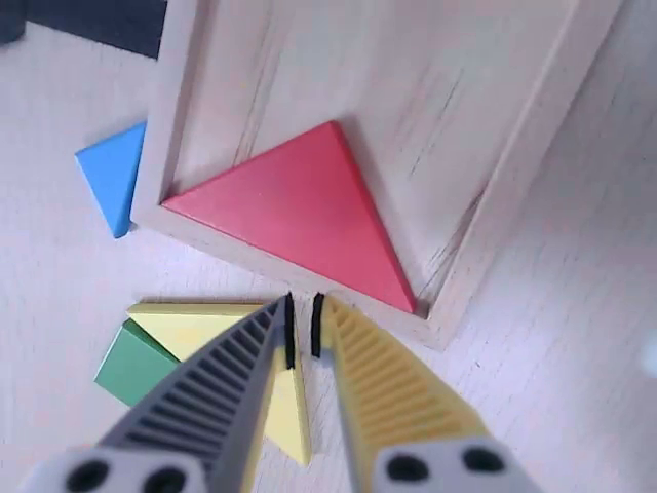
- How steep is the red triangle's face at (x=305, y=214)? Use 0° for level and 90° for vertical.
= 1 deg.
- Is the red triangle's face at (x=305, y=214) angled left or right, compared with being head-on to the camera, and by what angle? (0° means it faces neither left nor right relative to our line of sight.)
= 16 deg left.
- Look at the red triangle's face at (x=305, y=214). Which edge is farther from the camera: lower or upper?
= Lower.
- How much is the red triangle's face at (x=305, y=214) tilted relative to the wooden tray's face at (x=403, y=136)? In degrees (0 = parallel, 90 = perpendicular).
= 3 deg.
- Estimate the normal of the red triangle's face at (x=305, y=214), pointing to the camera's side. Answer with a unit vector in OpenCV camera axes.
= (-0.22, 0.33, -0.92)
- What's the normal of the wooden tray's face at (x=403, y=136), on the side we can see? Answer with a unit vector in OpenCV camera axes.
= (-0.19, 0.28, -0.94)
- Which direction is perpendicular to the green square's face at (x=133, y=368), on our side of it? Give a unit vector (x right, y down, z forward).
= (-0.20, 0.30, -0.93)
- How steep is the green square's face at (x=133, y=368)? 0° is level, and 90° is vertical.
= 1 deg.
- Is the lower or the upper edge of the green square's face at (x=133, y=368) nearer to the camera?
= Upper.
